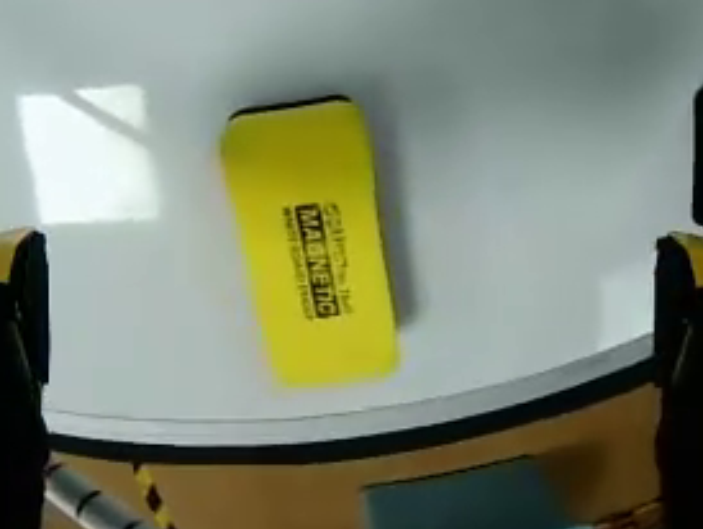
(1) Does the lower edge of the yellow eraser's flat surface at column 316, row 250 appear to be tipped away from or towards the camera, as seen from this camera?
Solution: away
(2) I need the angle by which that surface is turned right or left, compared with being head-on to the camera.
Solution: 1 degree right
